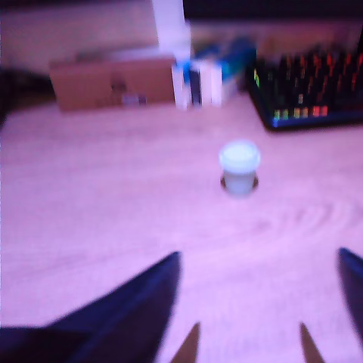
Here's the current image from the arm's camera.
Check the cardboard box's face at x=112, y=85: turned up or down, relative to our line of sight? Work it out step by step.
Normal (right, down, forward): [0.12, 0.63, -0.77]
Result: down
